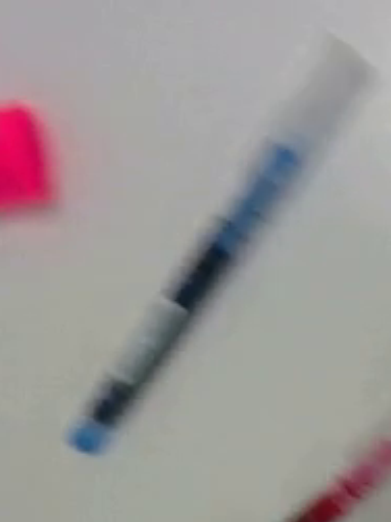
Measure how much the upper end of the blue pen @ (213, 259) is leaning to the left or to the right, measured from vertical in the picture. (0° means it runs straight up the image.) Right by 35°
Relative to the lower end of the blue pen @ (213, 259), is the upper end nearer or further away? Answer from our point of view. Nearer
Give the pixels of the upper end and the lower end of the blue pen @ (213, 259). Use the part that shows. (359, 55) and (79, 449)
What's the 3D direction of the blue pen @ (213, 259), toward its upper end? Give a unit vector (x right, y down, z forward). [0.58, -0.80, -0.17]
